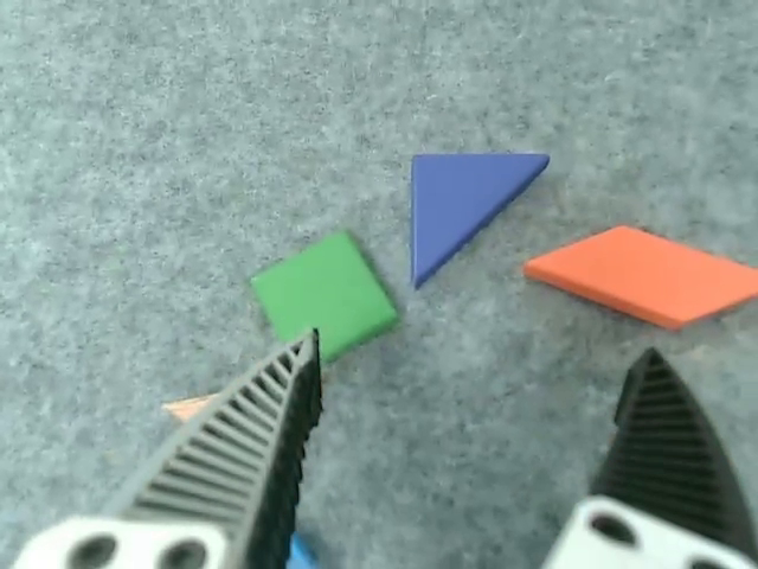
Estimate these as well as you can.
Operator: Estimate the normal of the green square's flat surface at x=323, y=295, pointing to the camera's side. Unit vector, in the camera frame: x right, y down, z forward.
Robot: (-0.05, -0.35, -0.93)
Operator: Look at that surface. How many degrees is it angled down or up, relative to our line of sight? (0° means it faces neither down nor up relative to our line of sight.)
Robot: up by 20°
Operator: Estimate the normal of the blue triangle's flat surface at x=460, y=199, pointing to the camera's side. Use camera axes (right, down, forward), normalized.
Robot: (-0.03, -0.39, -0.92)
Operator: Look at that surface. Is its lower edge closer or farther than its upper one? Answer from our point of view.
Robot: closer
